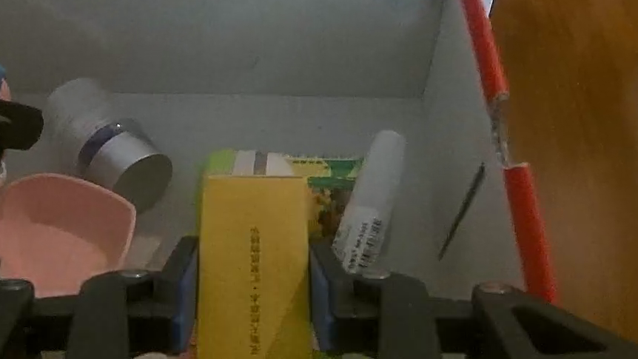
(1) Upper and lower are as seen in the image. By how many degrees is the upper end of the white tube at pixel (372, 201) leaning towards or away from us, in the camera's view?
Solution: Away from us by 14 deg.
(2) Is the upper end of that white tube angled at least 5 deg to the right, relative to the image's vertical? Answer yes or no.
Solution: Yes.
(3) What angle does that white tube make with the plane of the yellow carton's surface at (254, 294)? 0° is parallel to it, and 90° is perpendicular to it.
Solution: 15 deg.
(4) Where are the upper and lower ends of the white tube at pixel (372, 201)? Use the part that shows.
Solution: (393, 131) and (348, 271)
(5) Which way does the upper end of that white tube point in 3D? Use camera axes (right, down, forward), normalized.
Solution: x=0.32, y=-0.91, z=0.25
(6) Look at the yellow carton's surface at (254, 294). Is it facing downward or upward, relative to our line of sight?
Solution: Upward.
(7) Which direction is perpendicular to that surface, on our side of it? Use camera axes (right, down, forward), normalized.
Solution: x=0.06, y=-0.50, z=-0.87
